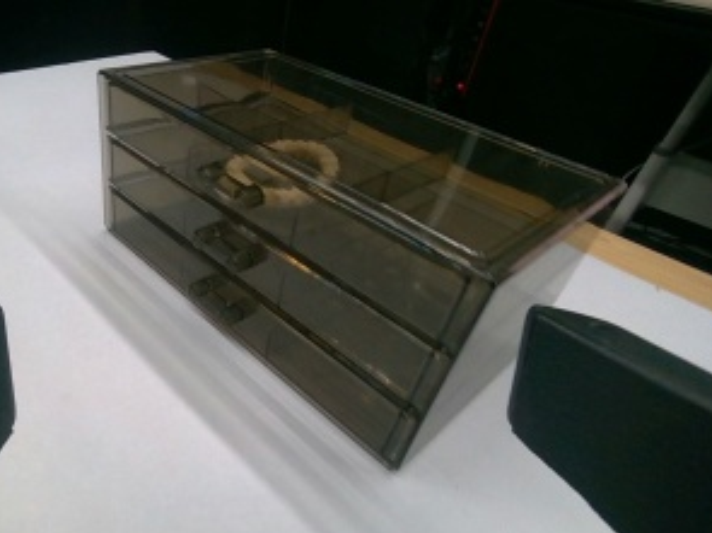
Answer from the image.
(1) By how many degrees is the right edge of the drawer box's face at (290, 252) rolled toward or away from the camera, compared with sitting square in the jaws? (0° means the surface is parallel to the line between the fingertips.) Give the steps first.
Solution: Normal (right, down, forward): x=-0.58, y=0.29, z=-0.76
Line between the fingertips: x=0.96, y=0.01, z=0.26
Result: 49° toward
